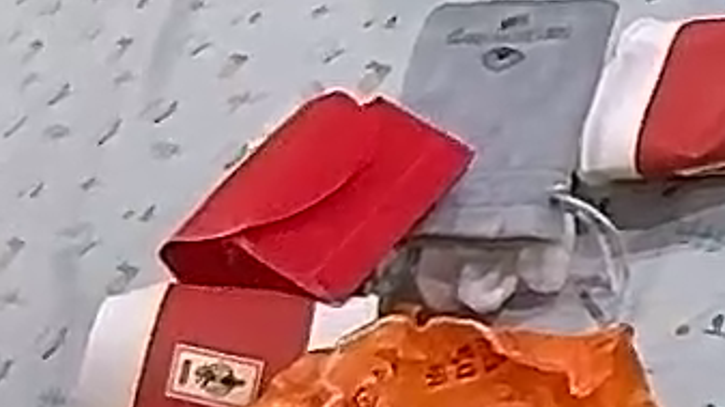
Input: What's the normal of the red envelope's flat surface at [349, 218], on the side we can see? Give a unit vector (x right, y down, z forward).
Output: x=0.17, y=-0.72, z=-0.67
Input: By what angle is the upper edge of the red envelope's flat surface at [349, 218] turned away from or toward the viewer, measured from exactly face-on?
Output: away from the viewer by 46°
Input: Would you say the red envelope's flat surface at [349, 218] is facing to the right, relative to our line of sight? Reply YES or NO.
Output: YES
